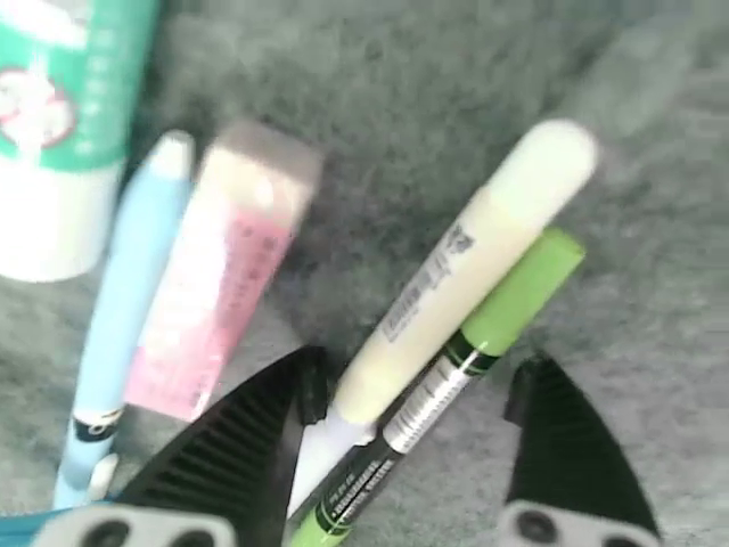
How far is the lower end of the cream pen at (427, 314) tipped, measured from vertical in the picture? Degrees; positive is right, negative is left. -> -38
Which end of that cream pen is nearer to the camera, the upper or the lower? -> upper
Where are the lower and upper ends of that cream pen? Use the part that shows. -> (279, 505) and (576, 123)
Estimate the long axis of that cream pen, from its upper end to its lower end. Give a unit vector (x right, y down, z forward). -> x=-0.45, y=0.71, z=0.54
